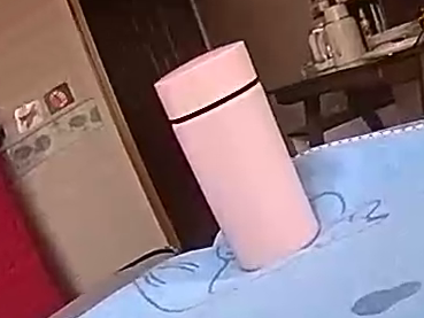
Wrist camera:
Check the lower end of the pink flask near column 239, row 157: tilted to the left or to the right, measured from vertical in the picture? To the right
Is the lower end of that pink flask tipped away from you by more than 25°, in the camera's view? No
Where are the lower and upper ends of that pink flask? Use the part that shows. column 284, row 259 and column 196, row 57
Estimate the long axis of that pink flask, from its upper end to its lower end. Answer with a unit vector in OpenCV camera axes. [0.43, 0.87, 0.22]
